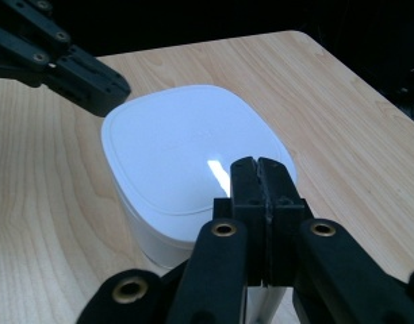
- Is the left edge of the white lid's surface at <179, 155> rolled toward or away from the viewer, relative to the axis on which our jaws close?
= Toward.
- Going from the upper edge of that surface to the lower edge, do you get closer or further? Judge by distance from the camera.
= Closer.
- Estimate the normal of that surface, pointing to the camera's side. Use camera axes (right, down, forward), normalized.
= [0.10, -0.59, -0.80]
